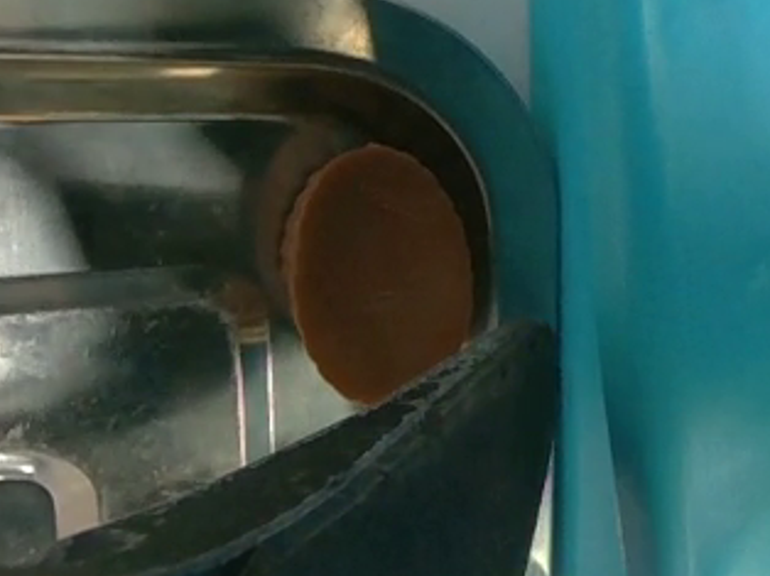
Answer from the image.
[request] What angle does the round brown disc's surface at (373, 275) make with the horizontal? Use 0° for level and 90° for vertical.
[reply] 4°
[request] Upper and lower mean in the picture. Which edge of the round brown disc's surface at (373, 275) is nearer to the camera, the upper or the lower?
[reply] the upper edge
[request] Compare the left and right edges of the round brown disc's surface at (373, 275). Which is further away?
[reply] the right edge
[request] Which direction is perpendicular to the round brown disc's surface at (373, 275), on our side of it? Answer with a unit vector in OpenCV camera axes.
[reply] x=0.21, y=0.19, z=-0.96
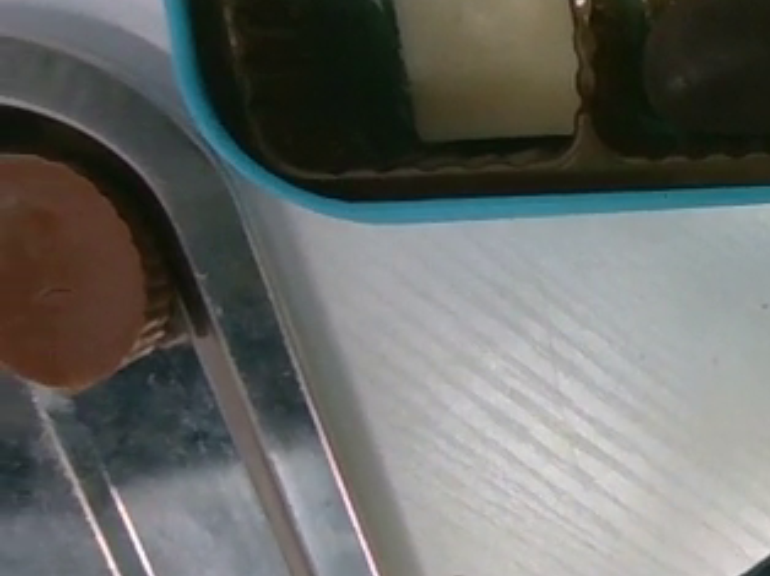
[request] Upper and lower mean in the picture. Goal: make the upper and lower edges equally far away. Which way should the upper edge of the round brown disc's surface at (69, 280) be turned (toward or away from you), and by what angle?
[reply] turn it away from me by 7°
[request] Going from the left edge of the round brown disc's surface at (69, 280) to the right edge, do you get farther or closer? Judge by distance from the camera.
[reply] closer
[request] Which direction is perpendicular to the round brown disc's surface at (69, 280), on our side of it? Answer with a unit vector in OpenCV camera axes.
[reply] x=-0.22, y=0.12, z=-0.97
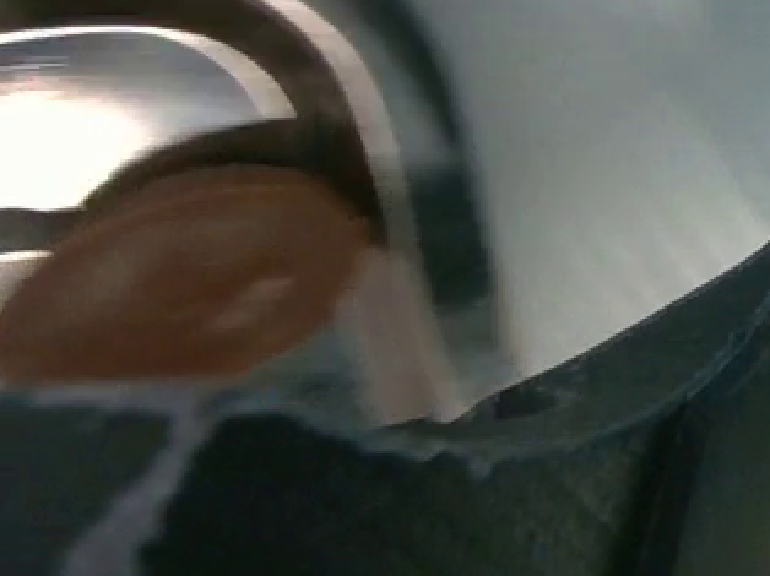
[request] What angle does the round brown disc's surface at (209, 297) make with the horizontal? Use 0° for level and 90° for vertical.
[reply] 10°
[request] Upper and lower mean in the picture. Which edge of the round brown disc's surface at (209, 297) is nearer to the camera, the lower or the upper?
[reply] the upper edge
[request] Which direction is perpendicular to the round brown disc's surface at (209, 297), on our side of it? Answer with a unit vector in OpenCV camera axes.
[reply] x=0.04, y=0.49, z=-0.87
